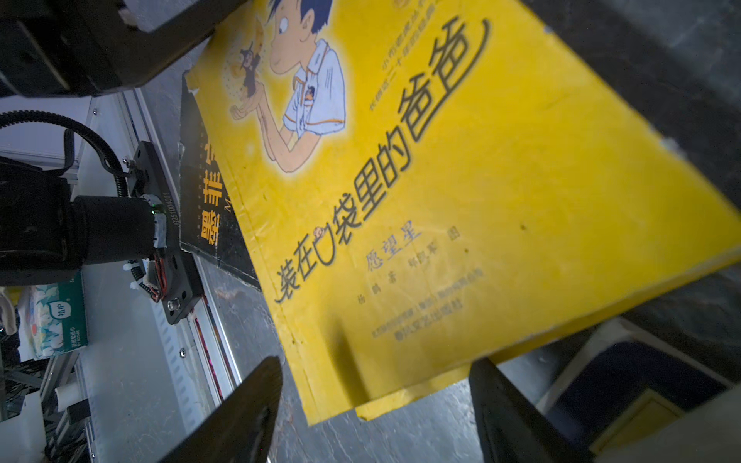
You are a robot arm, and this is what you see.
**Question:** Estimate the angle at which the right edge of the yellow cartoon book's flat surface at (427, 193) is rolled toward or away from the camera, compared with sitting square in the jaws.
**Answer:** Toward the camera by 36°

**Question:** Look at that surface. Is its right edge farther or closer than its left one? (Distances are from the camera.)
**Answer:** Closer

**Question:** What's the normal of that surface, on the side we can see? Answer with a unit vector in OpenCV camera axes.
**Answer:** (-0.59, 0.05, -0.81)

